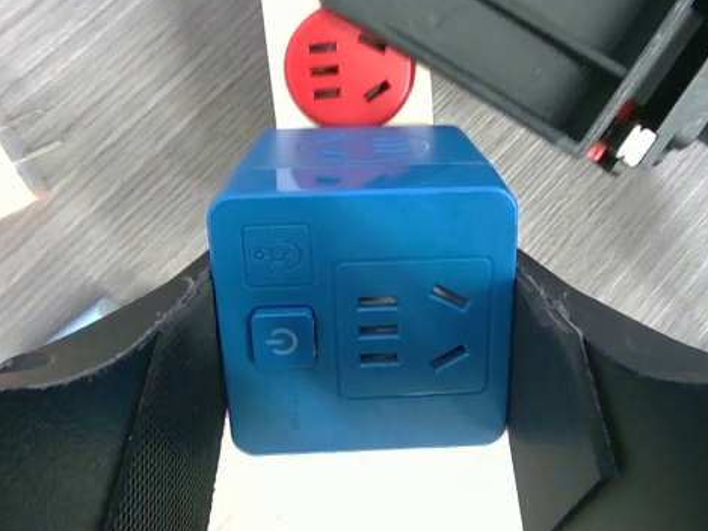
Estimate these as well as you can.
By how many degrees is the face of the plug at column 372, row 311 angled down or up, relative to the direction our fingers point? Up by 38°.
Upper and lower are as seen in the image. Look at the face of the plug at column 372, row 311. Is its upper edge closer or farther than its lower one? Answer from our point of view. Closer.
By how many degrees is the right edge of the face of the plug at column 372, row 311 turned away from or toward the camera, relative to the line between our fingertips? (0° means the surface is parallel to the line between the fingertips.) Away by 2°.
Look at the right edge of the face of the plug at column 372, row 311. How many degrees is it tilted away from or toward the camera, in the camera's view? Away by 2°.
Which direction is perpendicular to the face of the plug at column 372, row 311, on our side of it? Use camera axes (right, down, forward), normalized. [0.00, 0.35, -0.94]
